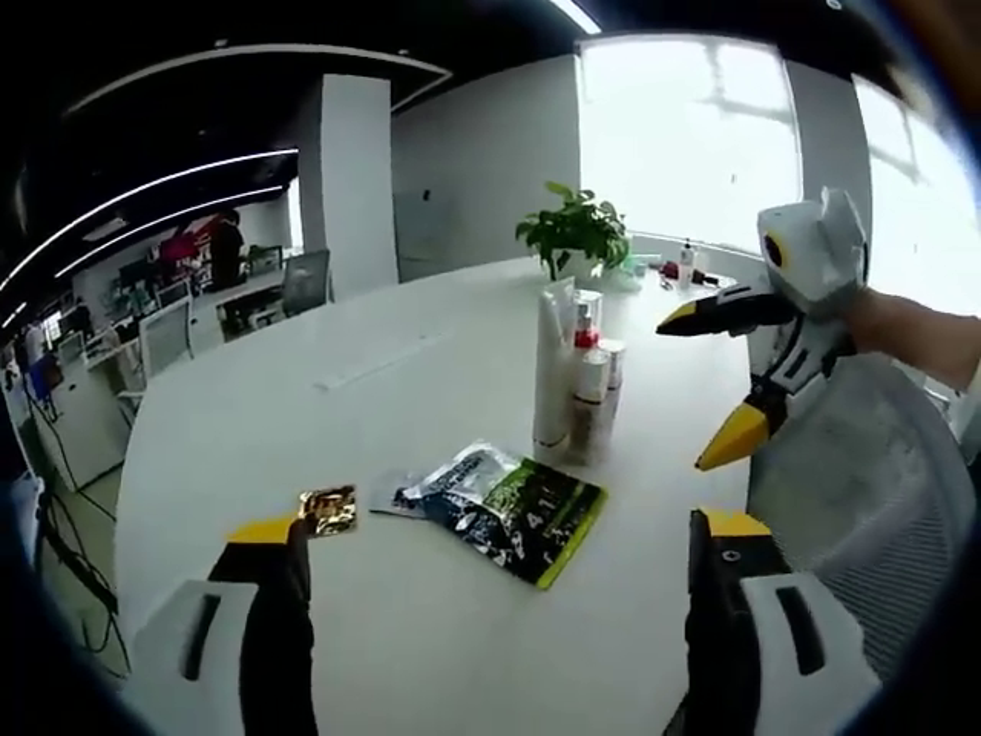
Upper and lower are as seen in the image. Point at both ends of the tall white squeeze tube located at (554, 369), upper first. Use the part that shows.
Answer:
(556, 277) and (548, 461)
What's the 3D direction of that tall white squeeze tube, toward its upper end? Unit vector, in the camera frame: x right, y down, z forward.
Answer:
[-0.05, -0.90, -0.44]
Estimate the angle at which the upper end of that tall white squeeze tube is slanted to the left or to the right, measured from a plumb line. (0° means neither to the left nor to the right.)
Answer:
0°
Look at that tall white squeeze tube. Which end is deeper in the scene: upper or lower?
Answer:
lower
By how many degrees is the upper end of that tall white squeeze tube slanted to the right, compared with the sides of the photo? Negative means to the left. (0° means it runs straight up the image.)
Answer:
3
